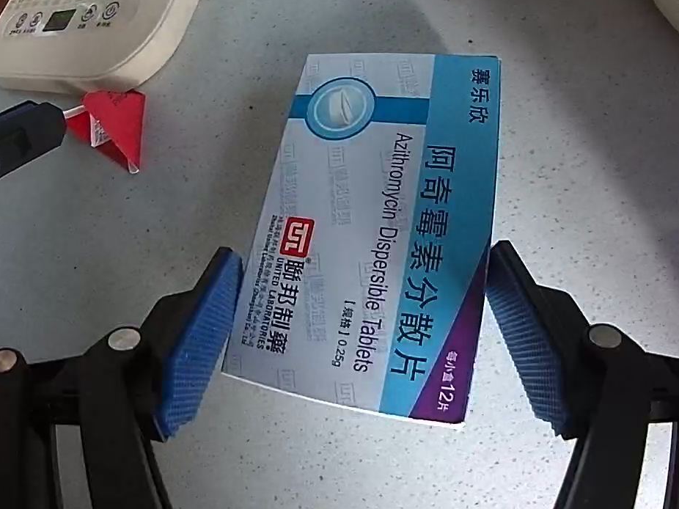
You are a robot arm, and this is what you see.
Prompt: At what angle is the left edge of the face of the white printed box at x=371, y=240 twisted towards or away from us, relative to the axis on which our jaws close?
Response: 12 deg away from us

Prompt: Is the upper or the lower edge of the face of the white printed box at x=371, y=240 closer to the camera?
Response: The lower edge

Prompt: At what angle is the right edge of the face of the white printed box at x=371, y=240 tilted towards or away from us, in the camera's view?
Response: 11 deg towards us

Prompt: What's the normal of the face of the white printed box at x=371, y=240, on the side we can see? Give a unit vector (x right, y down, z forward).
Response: (-0.25, -0.17, -0.95)

